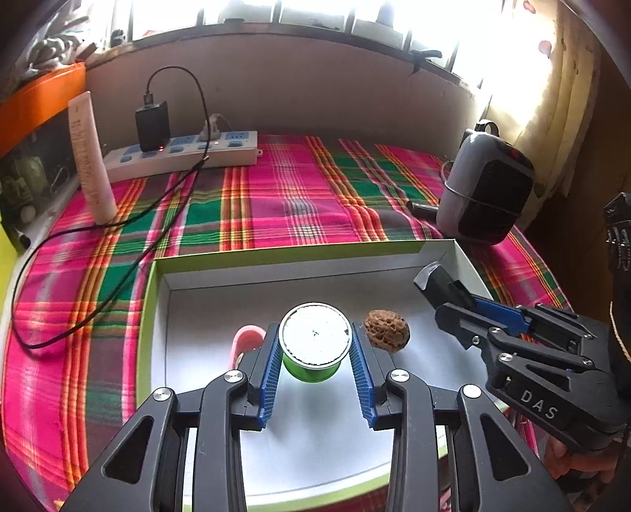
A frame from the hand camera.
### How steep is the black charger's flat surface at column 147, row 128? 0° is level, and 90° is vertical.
89 degrees

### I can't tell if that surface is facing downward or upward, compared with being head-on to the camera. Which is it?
down

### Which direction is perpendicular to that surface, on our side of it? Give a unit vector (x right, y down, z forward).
x=0.37, y=0.73, z=-0.58

